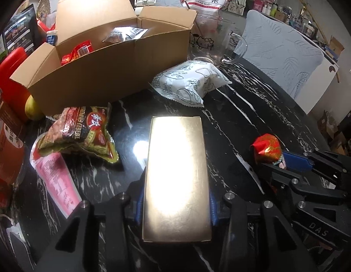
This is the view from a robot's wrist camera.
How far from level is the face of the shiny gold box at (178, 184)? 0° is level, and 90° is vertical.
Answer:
3 degrees
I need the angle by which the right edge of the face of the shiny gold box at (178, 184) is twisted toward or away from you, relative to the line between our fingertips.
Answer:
0 degrees
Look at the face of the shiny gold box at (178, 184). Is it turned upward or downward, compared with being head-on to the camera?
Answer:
upward
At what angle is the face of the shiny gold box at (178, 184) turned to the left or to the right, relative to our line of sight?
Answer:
2 degrees to the right
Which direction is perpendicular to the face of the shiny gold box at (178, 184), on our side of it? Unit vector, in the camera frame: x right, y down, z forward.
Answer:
[0.01, -0.53, -0.85]
